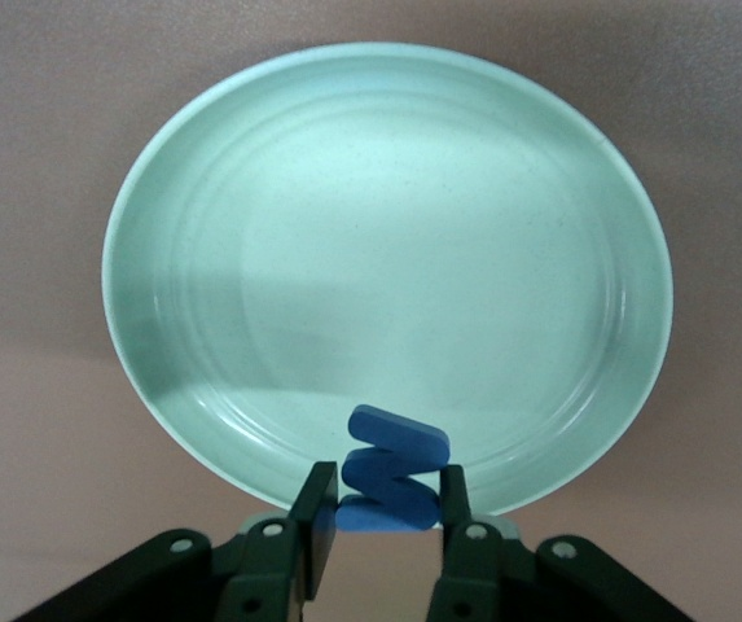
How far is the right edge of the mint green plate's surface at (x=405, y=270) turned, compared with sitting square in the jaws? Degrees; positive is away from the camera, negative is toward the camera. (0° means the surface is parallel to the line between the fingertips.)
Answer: -2
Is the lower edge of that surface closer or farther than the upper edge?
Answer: farther
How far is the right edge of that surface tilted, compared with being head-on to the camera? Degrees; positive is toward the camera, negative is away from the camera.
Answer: 3
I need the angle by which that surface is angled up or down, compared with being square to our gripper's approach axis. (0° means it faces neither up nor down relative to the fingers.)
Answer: down by 26°
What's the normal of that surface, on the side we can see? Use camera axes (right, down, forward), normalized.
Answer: x=-0.11, y=0.50, z=-0.86
